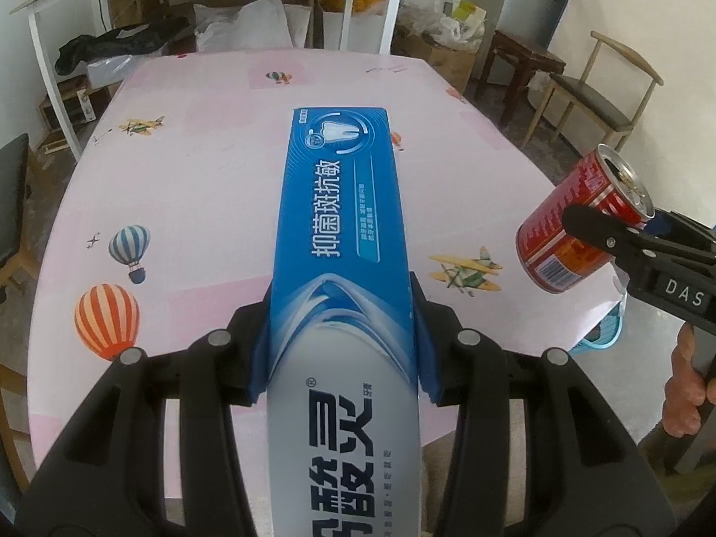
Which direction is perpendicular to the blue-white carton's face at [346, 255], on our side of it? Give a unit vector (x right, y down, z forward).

x=0.06, y=-0.37, z=-0.93

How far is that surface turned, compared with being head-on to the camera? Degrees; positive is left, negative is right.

-2

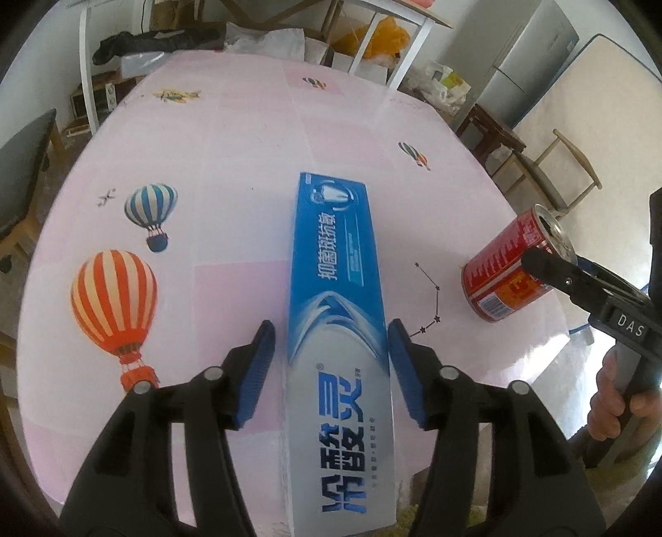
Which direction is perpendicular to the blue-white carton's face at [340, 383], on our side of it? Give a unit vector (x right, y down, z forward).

x=0.23, y=-0.55, z=-0.80

